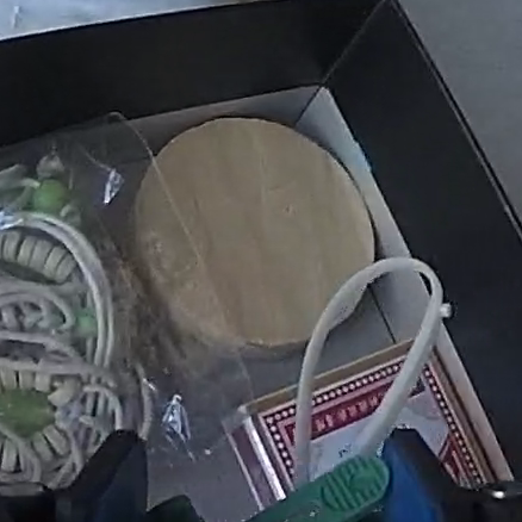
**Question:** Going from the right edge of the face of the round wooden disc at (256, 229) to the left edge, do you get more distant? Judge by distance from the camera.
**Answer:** no

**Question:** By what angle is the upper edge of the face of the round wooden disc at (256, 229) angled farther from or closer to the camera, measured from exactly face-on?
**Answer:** 22° farther from the camera

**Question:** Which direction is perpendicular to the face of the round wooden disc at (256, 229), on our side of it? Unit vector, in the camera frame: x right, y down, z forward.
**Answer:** (0.31, -0.32, -0.89)

